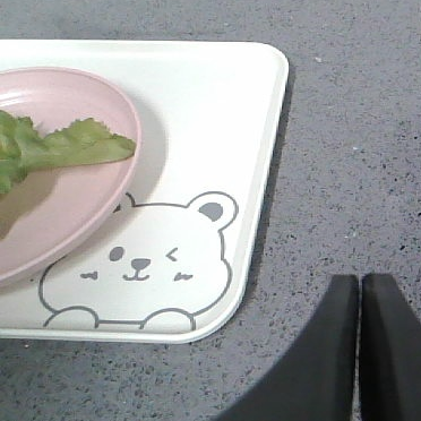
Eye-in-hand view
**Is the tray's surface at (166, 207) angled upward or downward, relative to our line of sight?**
up

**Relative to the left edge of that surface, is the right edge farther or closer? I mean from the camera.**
closer

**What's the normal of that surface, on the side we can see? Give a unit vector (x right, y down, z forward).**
x=-0.22, y=-0.60, z=-0.77

